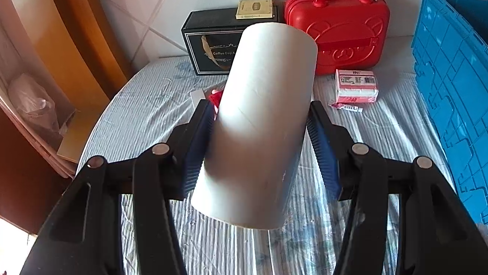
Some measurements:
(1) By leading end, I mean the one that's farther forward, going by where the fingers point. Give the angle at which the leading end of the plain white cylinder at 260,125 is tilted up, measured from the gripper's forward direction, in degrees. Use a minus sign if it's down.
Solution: 45
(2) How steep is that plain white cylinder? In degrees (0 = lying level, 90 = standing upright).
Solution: 21 deg.
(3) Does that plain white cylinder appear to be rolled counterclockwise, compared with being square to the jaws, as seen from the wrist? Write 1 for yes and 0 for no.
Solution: 0
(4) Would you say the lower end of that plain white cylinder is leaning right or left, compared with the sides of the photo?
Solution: Left.
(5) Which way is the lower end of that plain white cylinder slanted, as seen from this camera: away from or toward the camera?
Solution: Toward the camera.
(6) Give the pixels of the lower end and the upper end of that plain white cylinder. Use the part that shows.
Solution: 232,224 and 284,24
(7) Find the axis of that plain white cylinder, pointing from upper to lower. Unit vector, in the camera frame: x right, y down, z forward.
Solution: x=-0.26, y=0.96, z=-0.10
